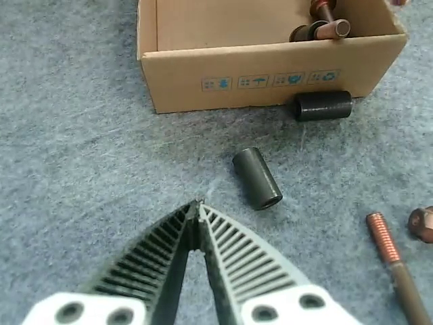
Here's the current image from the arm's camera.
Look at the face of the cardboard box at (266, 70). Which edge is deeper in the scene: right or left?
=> right
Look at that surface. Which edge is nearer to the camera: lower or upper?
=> upper
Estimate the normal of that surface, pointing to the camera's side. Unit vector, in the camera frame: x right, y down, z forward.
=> (0.09, 0.89, -0.45)
